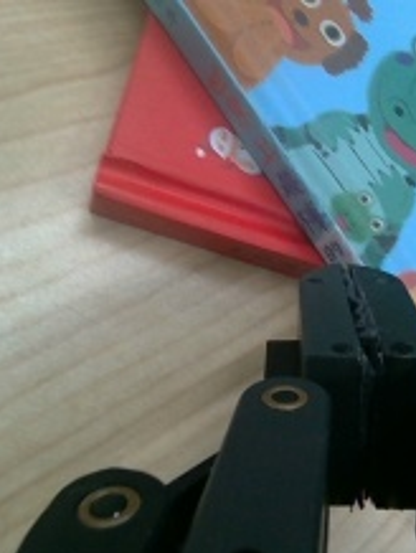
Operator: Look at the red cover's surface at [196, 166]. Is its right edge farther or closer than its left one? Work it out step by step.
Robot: Normal (right, down, forward): (0.27, -0.27, -0.92)
Result: farther
